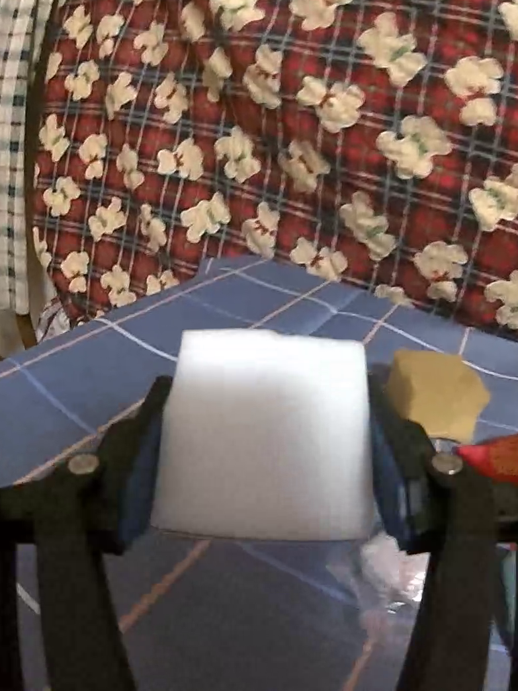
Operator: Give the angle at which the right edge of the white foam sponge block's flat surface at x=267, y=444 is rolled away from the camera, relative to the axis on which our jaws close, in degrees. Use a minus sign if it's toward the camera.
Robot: 3
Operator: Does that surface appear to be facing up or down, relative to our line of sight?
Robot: Up.
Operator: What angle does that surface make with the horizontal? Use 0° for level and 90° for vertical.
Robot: 32 deg.
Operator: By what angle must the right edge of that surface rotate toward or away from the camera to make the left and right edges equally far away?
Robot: Turn it toward the camera by 4 deg.
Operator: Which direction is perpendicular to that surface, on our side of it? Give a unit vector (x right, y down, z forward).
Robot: (0.05, -0.44, -0.90)
